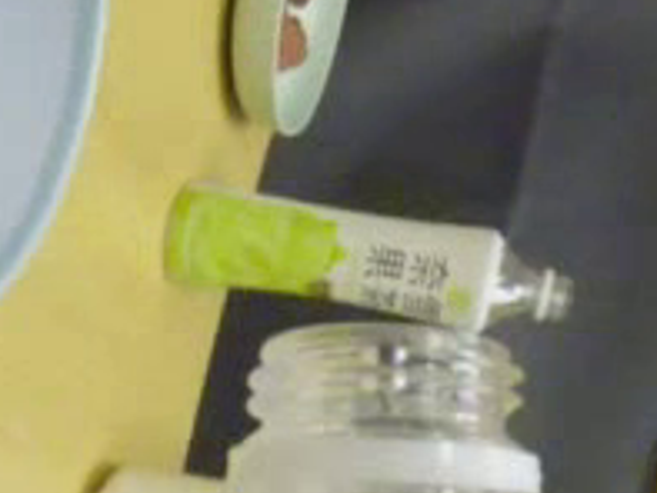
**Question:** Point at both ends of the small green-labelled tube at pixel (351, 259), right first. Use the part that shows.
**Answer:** (535, 297) and (165, 231)

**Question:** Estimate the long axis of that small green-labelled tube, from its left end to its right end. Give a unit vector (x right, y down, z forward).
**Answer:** [0.96, 0.20, -0.18]

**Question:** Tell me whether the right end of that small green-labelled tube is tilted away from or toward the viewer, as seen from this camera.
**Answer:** toward

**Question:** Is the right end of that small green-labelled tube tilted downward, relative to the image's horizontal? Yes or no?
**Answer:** yes

